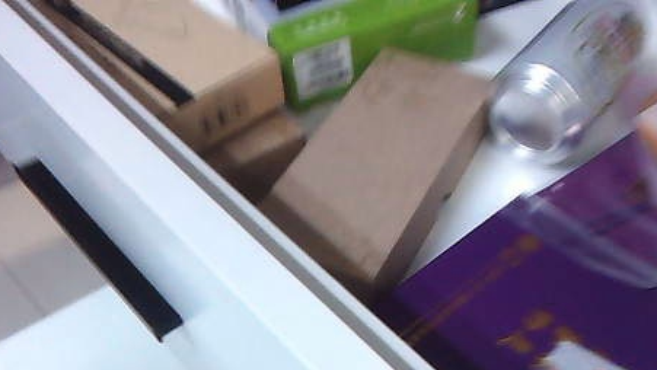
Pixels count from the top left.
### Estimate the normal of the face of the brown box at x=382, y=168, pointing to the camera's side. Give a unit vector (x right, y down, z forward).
[-0.08, -0.73, -0.67]

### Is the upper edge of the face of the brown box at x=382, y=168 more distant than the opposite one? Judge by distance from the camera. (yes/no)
yes

